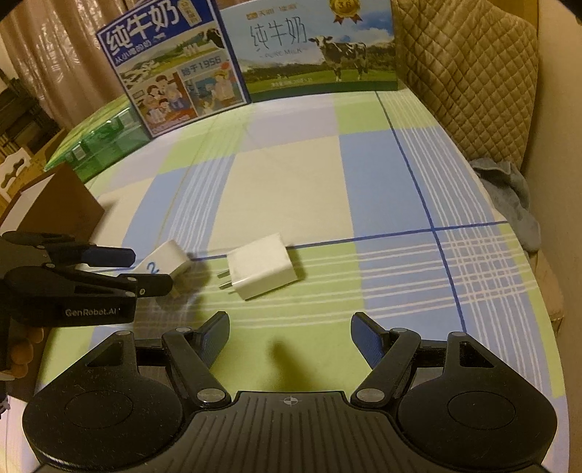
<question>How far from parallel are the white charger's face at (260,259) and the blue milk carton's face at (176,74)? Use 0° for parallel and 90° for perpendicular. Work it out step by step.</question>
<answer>Normal (right, down, forward): x=-0.21, y=-0.60, z=-0.77
Other normal: x=0.10, y=0.78, z=-0.62
Result: 90 degrees</answer>
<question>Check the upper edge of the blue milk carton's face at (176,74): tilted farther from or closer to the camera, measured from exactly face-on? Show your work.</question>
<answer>Normal (right, down, forward): x=0.10, y=0.78, z=-0.62
Result: closer</answer>
